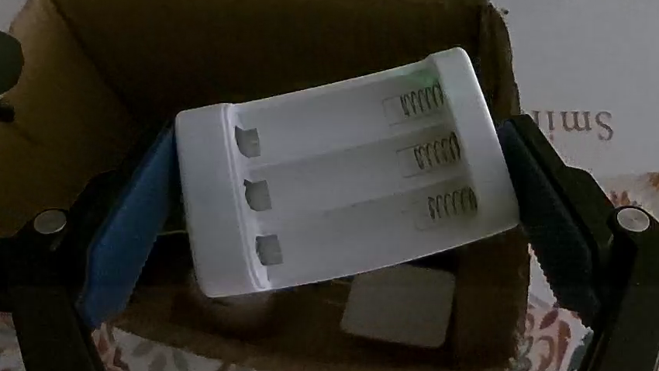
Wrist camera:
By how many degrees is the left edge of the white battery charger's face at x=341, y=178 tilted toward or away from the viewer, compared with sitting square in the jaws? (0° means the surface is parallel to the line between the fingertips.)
Away by 3°
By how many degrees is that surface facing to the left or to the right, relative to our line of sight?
Left by 3°
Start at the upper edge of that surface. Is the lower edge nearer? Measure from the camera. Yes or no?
Yes
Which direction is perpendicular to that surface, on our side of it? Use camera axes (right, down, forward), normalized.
[-0.07, -0.16, -0.98]
